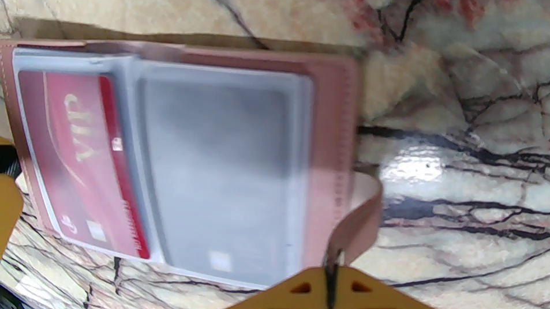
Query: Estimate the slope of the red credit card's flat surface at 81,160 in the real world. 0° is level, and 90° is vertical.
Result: 3°
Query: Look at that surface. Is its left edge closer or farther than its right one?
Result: farther
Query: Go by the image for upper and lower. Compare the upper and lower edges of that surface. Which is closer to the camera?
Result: the upper edge
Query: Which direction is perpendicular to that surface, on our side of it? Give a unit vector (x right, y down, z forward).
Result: [-0.18, 0.46, -0.87]
